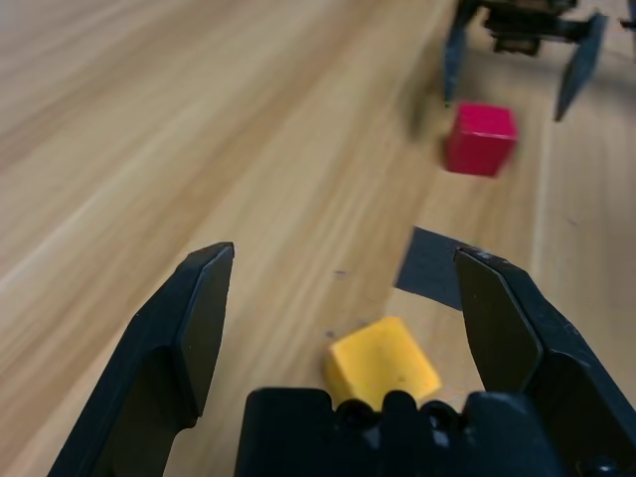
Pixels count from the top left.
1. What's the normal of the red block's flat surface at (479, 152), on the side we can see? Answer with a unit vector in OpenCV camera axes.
(-0.18, 0.76, -0.62)
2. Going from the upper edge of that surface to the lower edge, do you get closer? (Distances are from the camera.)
No.
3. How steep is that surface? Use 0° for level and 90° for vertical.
89°.
